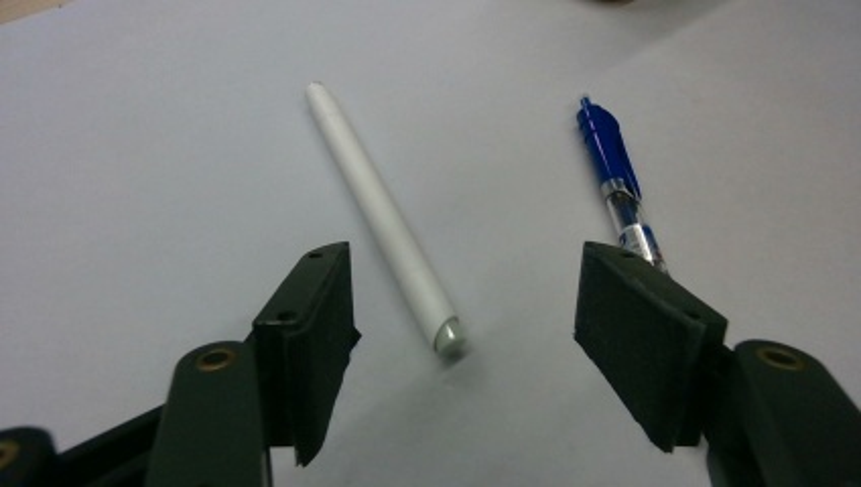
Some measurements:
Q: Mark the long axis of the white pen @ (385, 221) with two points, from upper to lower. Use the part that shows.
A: (311, 84) and (455, 351)
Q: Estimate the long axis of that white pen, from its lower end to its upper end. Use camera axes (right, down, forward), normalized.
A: (-0.43, -0.73, 0.52)
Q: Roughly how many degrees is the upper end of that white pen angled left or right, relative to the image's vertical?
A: Left by 28°
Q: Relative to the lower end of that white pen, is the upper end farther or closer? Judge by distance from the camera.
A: Farther
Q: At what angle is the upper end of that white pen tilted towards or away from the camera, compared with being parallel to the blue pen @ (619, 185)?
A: Away by 1°
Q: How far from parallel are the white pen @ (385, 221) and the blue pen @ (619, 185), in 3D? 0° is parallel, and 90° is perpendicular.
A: 24°
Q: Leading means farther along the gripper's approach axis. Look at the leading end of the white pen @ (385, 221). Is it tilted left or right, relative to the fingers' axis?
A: Left
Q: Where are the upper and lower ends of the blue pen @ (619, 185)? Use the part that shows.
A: (587, 96) and (650, 275)
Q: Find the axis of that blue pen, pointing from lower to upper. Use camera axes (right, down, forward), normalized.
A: (-0.03, -0.83, 0.55)
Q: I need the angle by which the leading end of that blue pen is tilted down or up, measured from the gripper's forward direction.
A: Up by 39°
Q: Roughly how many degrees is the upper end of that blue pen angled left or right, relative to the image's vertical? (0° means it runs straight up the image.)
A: Left by 19°
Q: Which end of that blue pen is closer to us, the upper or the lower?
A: Lower
